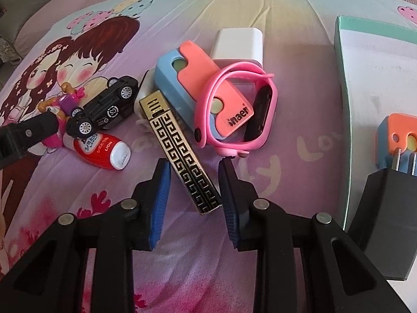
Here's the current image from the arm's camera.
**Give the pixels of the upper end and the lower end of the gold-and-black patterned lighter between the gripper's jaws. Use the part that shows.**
148,94 and 212,210

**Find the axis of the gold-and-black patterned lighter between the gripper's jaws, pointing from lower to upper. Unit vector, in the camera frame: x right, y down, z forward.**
[-0.50, -0.86, 0.06]

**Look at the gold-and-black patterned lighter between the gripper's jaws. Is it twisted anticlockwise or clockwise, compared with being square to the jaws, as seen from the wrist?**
anticlockwise

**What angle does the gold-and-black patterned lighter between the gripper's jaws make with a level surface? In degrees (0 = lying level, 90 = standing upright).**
21°

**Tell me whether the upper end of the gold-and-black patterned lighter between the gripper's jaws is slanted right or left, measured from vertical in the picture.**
left

